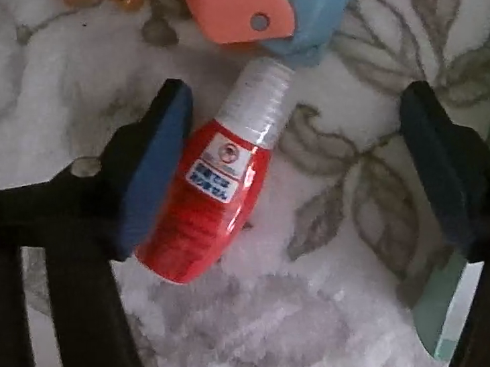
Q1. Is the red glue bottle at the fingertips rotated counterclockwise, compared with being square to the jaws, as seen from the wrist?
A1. no

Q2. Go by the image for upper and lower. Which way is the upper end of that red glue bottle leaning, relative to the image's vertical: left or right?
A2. right

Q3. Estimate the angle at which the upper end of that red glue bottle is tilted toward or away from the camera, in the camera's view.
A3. 5 degrees toward

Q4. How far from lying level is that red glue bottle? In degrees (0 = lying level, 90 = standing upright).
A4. 10 degrees

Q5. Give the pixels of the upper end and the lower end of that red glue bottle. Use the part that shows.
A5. (279, 61) and (166, 279)

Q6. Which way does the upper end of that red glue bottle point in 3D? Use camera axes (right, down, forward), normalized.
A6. (0.44, -0.89, -0.08)

